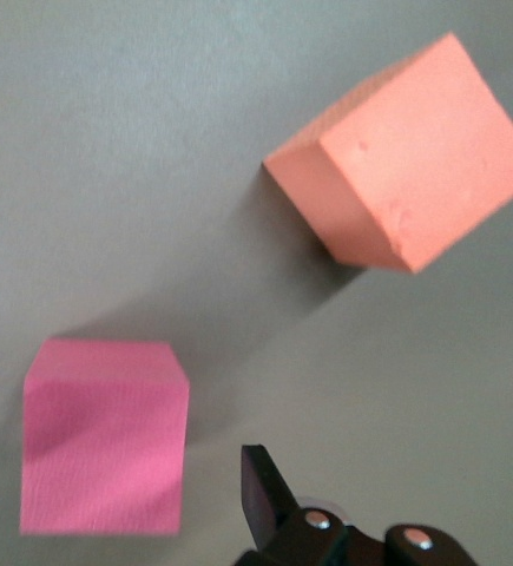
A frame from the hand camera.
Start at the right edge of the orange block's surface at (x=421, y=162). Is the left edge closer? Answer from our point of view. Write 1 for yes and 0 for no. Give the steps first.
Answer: Normal (right, down, forward): x=0.30, y=0.14, z=-0.95
Result: 1
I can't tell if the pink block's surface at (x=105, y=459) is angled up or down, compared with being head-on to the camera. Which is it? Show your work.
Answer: Normal (right, down, forward): x=0.32, y=0.12, z=-0.94
Result: down
